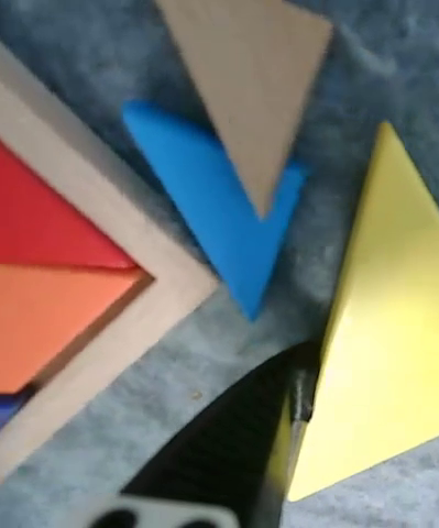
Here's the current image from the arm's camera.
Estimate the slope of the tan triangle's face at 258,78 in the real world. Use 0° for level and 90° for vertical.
16 degrees
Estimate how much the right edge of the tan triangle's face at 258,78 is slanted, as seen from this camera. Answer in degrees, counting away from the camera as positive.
-2
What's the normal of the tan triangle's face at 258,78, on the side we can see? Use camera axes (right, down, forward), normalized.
(-0.10, 0.37, -0.92)
